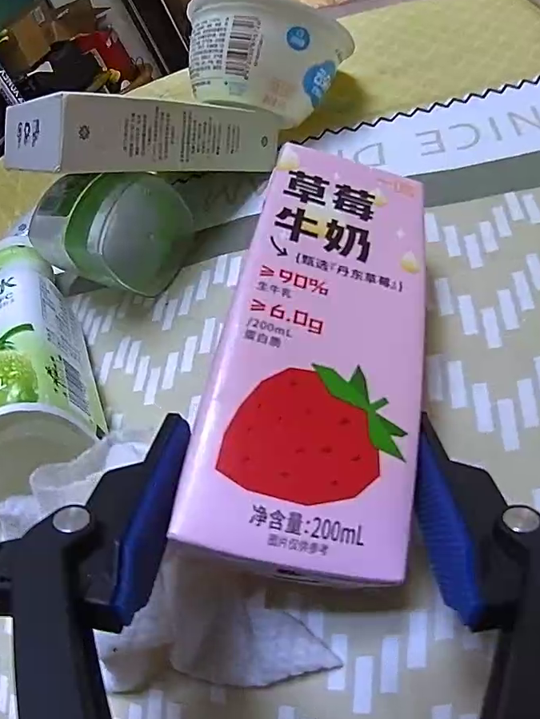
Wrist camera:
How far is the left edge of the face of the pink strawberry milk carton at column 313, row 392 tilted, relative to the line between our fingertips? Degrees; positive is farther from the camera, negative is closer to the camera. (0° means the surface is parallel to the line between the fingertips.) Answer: -11
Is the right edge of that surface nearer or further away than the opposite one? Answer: further away
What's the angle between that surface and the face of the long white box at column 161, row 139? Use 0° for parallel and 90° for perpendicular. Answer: 63 deg
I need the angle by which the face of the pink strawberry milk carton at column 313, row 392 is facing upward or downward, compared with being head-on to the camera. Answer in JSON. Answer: {"direction": "up", "degrees": 25}
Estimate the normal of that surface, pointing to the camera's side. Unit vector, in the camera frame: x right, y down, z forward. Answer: (0.15, -0.47, -0.87)
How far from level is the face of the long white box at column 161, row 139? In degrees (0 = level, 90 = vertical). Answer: 88 deg
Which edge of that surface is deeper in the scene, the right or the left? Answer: right
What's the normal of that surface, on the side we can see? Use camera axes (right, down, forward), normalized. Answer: (0.69, 0.39, -0.61)
